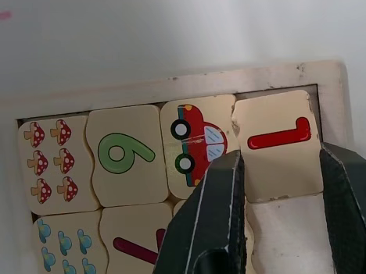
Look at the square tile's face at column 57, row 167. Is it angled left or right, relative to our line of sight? left
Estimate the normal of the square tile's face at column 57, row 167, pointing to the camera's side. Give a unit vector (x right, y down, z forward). [-0.32, 0.05, -0.95]
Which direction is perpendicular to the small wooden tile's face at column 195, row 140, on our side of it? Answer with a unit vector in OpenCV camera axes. [-0.29, 0.05, -0.96]
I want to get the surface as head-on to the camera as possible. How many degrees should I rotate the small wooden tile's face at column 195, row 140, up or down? turn it 4 deg up
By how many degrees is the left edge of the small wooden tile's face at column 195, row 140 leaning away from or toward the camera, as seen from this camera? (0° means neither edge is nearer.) 15 deg away
